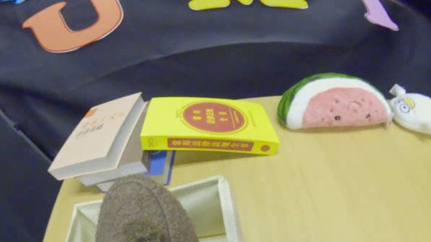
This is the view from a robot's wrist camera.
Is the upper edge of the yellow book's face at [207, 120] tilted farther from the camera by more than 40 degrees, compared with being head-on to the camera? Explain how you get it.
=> Normal (right, down, forward): (0.13, -0.82, -0.55)
Result: yes
